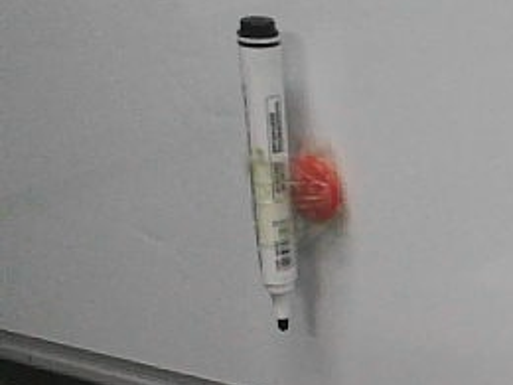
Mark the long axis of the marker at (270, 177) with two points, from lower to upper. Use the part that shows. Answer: (284, 330) and (255, 16)
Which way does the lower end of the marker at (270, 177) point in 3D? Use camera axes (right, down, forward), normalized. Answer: x=0.07, y=0.94, z=0.34
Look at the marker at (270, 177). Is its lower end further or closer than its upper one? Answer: further
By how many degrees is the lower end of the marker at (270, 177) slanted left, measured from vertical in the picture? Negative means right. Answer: -5
